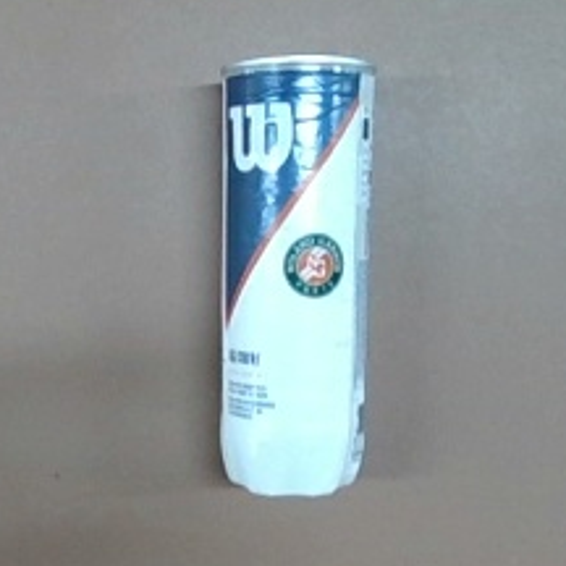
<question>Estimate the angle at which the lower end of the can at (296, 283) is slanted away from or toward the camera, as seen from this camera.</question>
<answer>away by 4 degrees</answer>
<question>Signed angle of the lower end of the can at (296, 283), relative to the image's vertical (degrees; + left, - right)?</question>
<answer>3</answer>
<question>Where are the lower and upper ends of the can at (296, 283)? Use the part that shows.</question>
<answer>(286, 494) and (306, 56)</answer>
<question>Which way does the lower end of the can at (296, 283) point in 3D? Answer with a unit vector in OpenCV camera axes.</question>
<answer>[-0.04, 1.00, 0.07]</answer>
